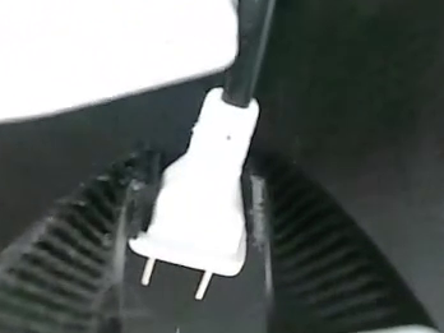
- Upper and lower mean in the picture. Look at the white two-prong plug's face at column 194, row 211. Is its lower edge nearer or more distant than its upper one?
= More distant.
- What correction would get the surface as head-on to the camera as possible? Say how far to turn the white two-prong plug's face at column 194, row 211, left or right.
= Turn it right by 2°.
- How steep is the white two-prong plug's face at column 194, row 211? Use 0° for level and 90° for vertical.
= 37°.
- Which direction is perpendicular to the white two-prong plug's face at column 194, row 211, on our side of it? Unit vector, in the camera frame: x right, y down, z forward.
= [0.00, 0.13, -0.99]
